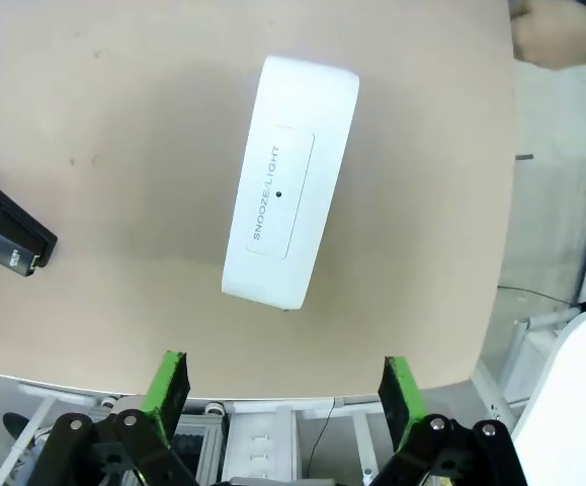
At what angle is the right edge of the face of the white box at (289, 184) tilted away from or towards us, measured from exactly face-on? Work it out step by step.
Normal (right, down, forward): [0.03, 0.34, -0.94]
Result: Away by 1 degree.
